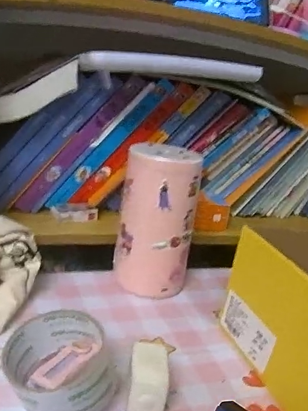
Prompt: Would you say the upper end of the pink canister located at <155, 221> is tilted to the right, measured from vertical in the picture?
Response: yes

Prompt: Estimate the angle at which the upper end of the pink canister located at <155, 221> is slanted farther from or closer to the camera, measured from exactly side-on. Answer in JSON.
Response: {"direction": "closer", "degrees": 20}

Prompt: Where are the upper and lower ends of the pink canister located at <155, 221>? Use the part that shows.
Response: <166, 145> and <143, 296>

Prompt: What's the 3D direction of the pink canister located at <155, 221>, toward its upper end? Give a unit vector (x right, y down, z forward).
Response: (0.14, -0.94, -0.30)

